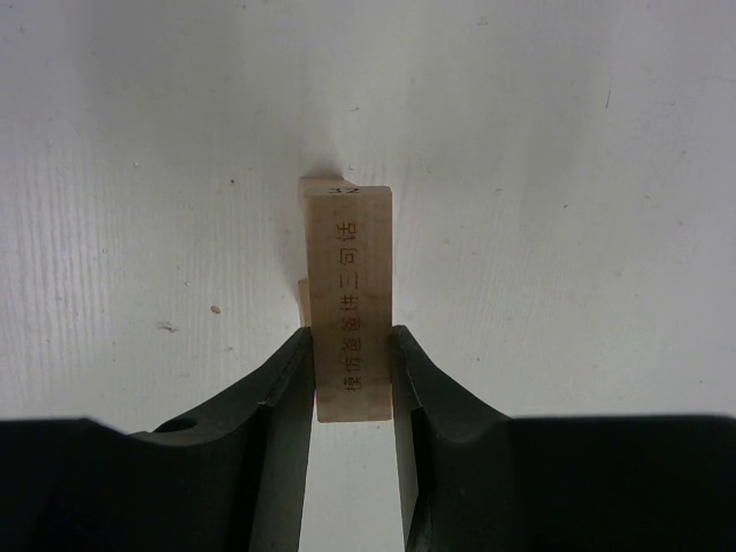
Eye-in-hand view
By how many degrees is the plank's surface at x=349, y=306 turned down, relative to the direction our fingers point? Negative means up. -34
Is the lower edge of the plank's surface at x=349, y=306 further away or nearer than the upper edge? Further away.
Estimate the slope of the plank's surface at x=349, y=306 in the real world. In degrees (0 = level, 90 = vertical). 9°.
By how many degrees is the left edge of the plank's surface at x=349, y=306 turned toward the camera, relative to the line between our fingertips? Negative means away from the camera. 2
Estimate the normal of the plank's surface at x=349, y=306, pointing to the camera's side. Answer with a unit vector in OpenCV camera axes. (0.03, 0.27, -0.96)
